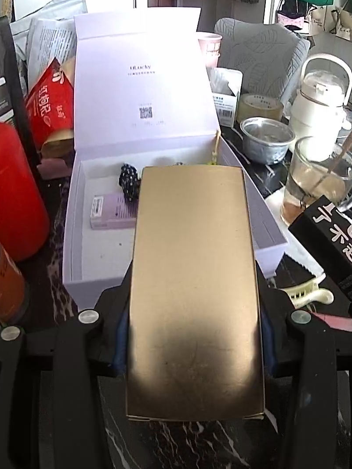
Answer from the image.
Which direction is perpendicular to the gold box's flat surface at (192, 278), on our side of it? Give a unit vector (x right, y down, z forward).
(-0.05, -0.39, -0.92)
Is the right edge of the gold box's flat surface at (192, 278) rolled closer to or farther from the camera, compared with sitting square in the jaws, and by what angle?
closer by 1 degree
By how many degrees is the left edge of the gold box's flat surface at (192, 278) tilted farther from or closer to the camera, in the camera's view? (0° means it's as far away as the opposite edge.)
0 degrees
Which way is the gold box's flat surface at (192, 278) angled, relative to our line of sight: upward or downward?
up
